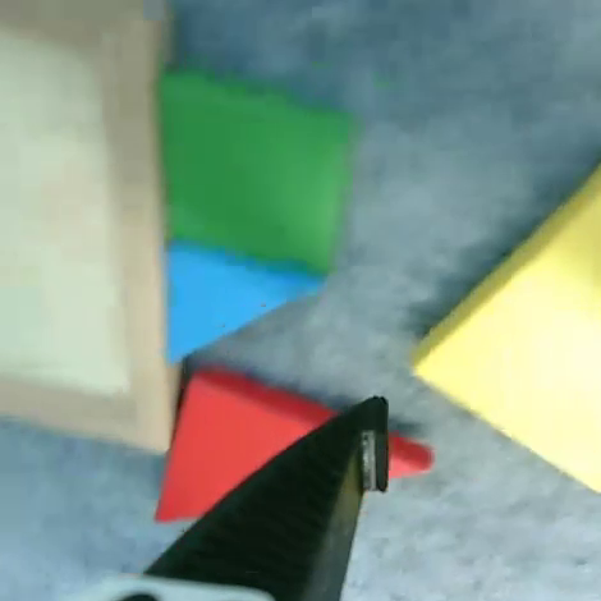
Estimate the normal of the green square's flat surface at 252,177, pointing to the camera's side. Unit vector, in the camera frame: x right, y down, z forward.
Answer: (-0.26, 0.56, -0.79)
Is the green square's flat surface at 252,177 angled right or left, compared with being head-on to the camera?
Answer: left
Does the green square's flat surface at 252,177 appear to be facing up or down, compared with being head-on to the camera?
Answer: down
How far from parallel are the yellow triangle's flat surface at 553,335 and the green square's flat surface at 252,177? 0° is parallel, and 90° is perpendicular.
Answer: 3°
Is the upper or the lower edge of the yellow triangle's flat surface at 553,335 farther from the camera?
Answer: lower
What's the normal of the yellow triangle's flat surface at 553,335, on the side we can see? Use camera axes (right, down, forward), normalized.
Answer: (-0.22, 0.54, -0.81)
